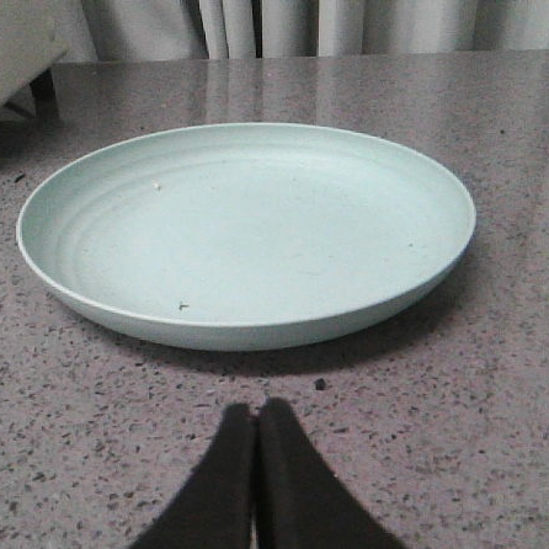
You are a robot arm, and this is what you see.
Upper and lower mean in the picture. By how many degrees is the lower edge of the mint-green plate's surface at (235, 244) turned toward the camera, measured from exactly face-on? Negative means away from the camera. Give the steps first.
Normal (right, down, forward): [-0.01, -0.83, -0.56]
Result: 59
